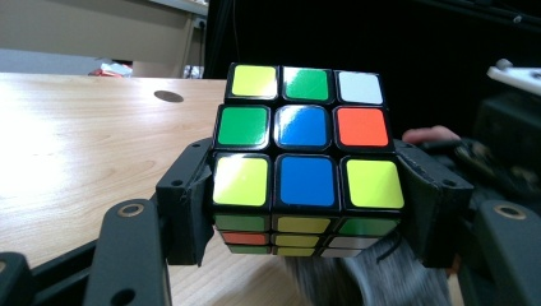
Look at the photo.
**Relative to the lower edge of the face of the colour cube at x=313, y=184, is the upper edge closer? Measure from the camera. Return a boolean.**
False

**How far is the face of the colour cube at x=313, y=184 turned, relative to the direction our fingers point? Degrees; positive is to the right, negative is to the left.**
-3

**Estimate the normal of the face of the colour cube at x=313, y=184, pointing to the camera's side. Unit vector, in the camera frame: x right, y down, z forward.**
x=-0.03, y=-0.47, z=-0.88

